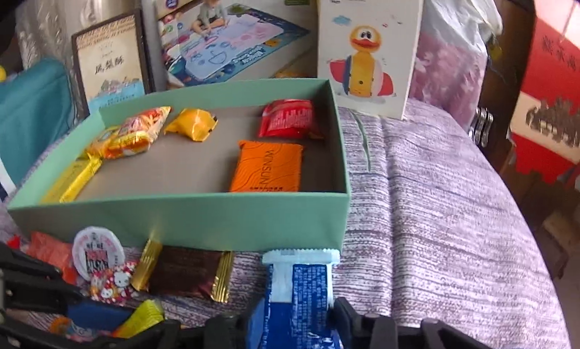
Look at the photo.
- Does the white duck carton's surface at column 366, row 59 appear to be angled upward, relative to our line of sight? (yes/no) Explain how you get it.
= Normal (right, down, forward): x=-0.38, y=0.55, z=-0.74
Result: No.
